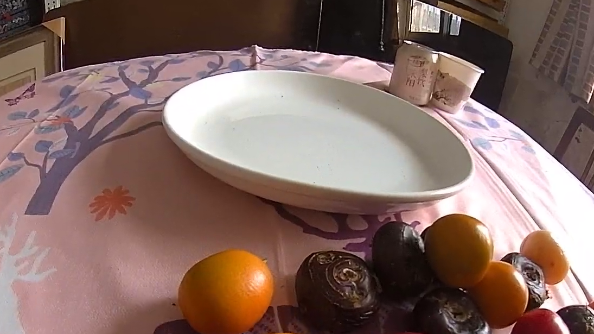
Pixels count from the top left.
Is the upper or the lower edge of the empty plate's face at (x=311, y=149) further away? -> Upper.
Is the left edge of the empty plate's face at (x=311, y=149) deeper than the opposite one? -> No.
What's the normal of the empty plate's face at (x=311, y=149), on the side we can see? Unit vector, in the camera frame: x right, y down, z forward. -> (0.15, -0.86, -0.50)
